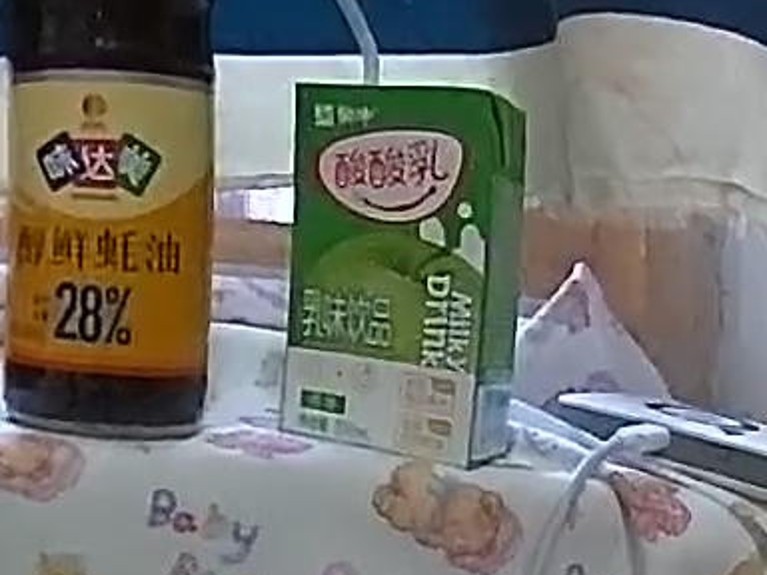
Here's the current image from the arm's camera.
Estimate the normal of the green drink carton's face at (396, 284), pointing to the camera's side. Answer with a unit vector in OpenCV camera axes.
x=-0.36, y=-0.04, z=-0.93
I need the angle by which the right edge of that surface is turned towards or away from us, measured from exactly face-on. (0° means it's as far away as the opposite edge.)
21 degrees towards
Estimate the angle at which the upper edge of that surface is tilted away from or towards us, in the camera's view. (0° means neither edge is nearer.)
3 degrees away
